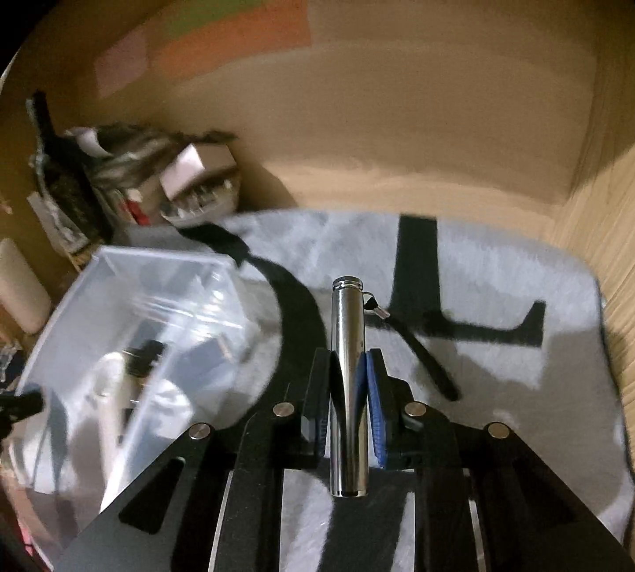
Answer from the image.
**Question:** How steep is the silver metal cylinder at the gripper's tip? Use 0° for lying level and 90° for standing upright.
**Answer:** 10 deg.

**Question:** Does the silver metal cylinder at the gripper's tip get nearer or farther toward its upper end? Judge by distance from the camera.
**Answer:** Farther.

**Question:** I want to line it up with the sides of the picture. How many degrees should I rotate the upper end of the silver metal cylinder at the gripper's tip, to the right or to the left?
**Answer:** Turn it right by 1 deg.

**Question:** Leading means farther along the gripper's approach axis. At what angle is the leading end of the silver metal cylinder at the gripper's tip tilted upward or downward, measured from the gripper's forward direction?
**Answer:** Up by 45 deg.

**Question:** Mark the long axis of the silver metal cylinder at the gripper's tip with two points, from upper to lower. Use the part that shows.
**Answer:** (x=348, y=276) and (x=350, y=497)

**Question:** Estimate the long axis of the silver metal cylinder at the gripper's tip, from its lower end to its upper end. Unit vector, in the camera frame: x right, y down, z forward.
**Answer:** x=0.05, y=-0.85, z=0.52

